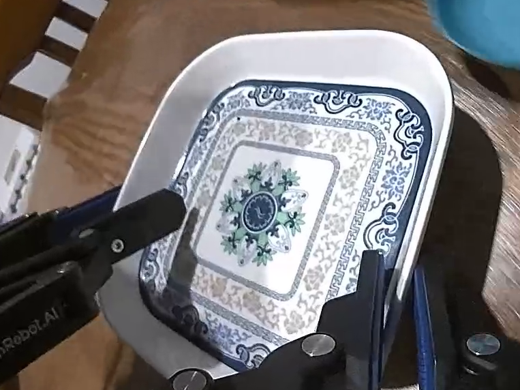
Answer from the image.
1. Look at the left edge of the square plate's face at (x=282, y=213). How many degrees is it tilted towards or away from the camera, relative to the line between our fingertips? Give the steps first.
Normal (right, down, forward): [-0.62, -0.31, -0.72]
Line between the fingertips: [0.95, 0.02, -0.31]
Result: 21 degrees away from the camera
